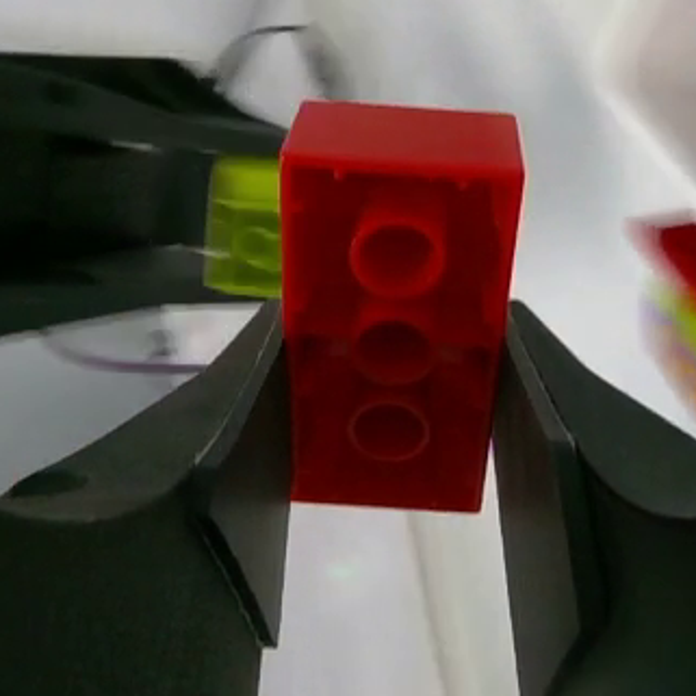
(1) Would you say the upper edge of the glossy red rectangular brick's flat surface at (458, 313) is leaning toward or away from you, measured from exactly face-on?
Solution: Toward
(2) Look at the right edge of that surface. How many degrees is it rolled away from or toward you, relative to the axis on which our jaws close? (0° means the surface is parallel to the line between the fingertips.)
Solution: Toward by 6°
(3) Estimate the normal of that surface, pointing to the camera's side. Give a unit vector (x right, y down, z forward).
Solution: (-0.15, 0.57, -0.81)
